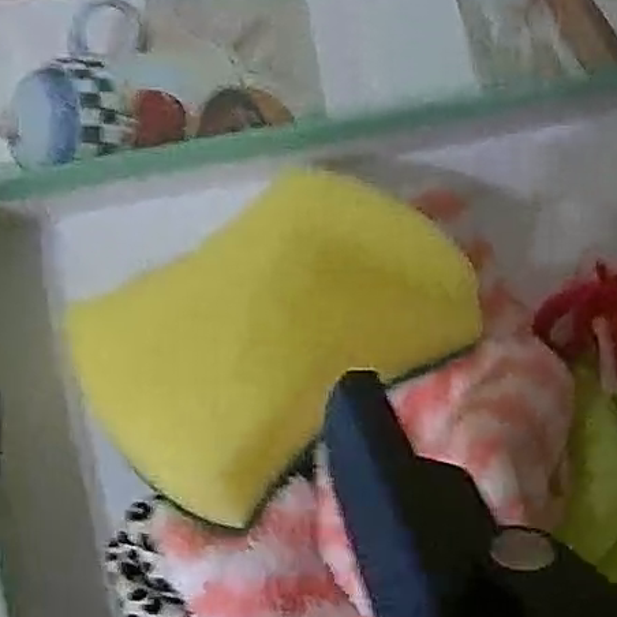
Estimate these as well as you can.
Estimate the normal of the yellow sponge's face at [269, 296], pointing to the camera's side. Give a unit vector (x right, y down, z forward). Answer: [-0.15, -0.67, -0.73]
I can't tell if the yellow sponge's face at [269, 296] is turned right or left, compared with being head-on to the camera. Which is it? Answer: left
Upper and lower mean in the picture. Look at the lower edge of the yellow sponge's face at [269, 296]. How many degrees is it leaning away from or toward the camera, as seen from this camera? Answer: toward the camera by 43 deg
